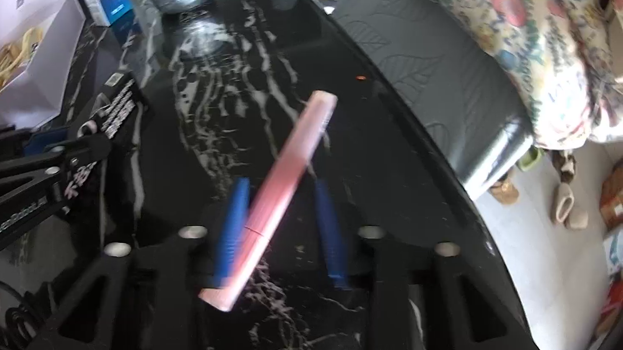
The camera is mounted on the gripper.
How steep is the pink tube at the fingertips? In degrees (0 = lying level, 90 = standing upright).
3 degrees.
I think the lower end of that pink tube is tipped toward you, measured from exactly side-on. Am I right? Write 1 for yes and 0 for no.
1
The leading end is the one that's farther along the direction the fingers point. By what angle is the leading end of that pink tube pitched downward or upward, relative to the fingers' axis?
41 degrees upward.
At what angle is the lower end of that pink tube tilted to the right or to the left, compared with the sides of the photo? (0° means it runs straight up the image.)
25 degrees to the left.
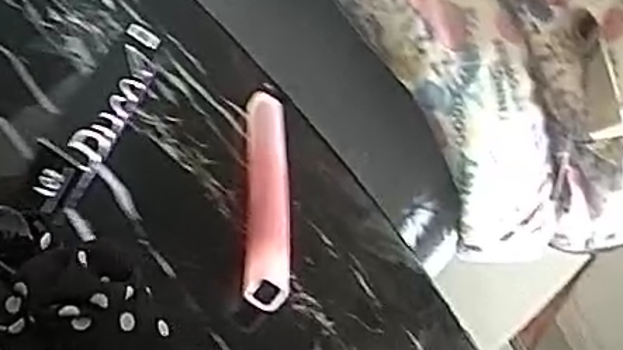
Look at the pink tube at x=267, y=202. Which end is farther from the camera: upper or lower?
The upper end.
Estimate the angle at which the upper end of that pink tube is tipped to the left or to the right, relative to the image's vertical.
0 degrees.
